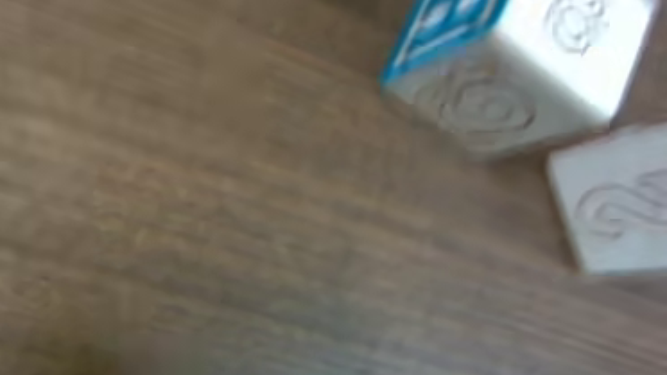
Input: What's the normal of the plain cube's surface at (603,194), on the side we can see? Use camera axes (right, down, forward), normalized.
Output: (-0.73, 0.25, -0.64)
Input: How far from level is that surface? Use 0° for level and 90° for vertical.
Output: 89°
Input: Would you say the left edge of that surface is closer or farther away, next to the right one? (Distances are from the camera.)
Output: Farther away
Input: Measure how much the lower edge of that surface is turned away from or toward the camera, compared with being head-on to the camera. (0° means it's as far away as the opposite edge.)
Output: 17° away from the camera
